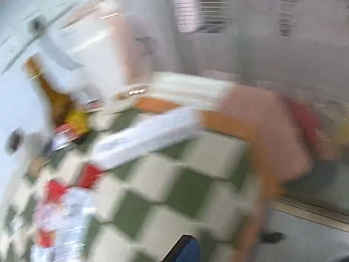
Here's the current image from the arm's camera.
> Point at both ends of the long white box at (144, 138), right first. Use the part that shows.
(202, 116) and (89, 162)
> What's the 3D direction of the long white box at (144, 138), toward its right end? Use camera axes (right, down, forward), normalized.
(0.93, -0.31, -0.18)
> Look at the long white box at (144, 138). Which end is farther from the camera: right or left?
the left end
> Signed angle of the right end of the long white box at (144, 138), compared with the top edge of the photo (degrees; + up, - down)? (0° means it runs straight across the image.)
22
